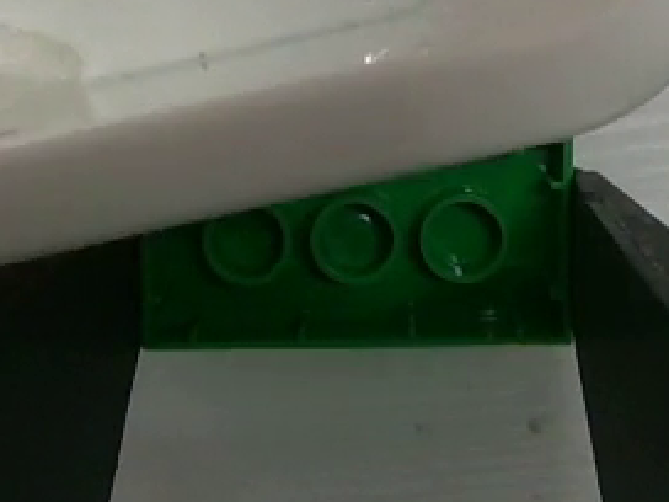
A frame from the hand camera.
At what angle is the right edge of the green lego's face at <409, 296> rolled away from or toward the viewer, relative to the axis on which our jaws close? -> 1° away
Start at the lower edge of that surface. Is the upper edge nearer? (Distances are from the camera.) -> yes
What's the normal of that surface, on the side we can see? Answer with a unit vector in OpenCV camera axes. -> (-0.05, 0.23, -0.97)
